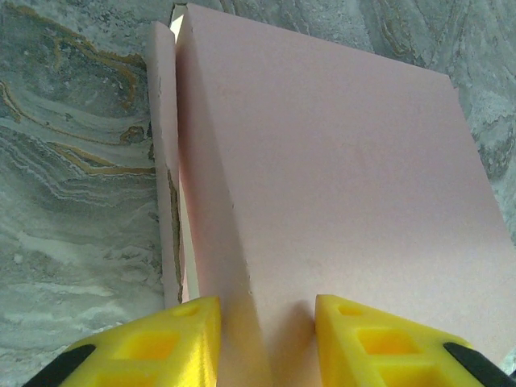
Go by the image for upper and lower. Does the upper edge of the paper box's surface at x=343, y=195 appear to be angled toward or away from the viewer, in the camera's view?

away

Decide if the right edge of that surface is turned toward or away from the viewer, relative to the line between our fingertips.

away

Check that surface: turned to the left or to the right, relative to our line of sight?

right

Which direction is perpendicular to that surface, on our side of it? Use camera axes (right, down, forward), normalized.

(0.52, -0.28, -0.81)

